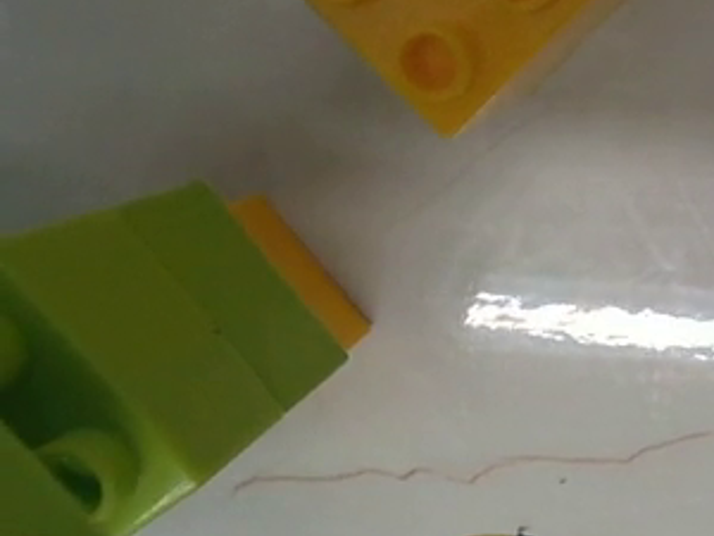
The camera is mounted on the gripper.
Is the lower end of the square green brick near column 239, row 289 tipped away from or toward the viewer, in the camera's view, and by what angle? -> 0°
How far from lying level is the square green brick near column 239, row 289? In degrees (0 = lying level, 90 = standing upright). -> 2°
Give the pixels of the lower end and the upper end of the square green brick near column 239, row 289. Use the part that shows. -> column 320, row 384 and column 153, row 188
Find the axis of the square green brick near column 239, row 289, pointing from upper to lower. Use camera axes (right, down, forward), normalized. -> [0.60, 0.80, 0.05]
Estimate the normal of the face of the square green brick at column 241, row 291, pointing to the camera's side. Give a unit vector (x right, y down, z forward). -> [0.69, -0.48, -0.54]
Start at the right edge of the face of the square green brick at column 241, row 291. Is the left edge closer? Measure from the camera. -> yes
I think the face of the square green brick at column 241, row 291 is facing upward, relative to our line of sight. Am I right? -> yes
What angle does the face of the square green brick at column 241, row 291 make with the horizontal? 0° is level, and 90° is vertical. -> 89°
